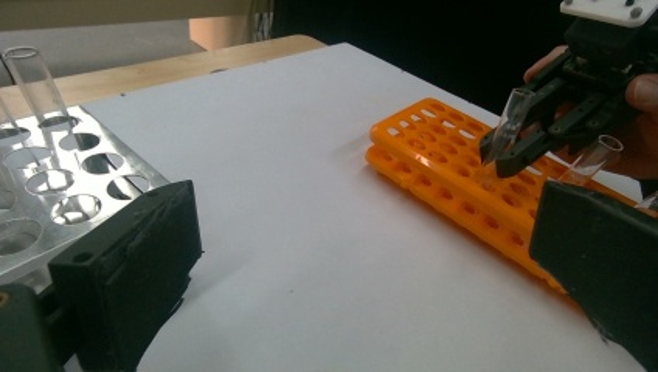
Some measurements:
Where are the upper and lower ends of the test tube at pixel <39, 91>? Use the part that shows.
<17, 47> and <59, 130>

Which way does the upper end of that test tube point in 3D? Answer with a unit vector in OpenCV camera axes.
(0.17, -0.70, -0.70)

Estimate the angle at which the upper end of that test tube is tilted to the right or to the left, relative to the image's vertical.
to the left by 27°

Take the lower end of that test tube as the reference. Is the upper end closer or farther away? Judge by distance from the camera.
closer

